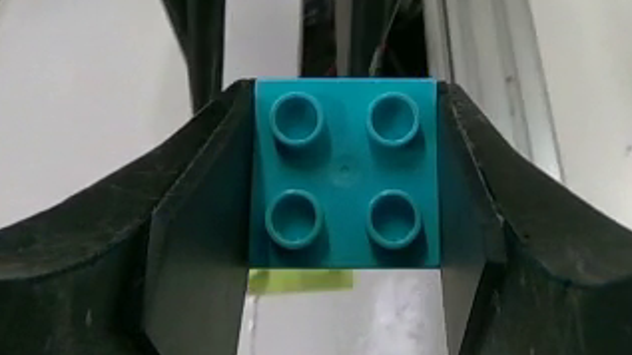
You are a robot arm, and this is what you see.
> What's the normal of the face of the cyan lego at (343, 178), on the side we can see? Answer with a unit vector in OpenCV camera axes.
(-0.13, -0.06, -0.99)
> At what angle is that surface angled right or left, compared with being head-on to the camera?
left by 5°
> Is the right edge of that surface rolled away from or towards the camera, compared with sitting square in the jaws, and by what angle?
towards by 3°
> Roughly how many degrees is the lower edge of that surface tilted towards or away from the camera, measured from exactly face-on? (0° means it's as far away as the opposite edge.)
towards by 4°
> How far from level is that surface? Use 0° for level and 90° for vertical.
32°
